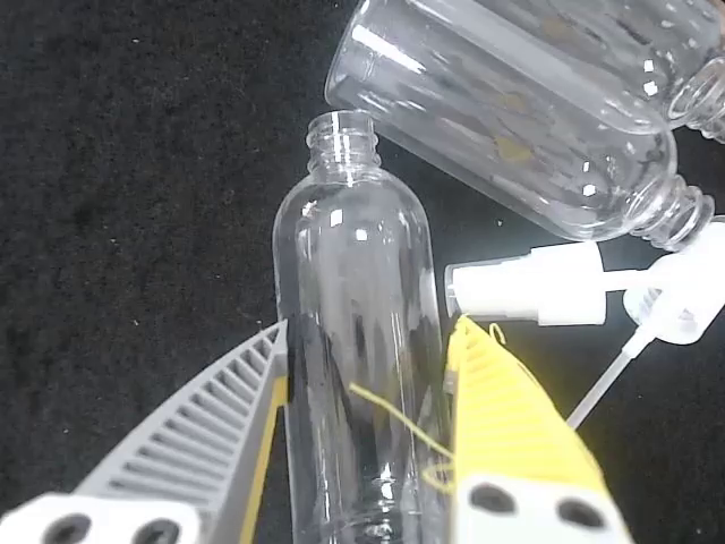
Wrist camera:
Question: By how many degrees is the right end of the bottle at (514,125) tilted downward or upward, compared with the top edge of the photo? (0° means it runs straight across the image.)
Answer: Downward by 30°

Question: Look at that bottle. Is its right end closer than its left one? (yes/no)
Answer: No

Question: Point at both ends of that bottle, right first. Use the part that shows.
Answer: (699,232) and (347,28)

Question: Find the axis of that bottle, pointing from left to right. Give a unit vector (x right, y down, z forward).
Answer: [0.87, 0.48, 0.09]

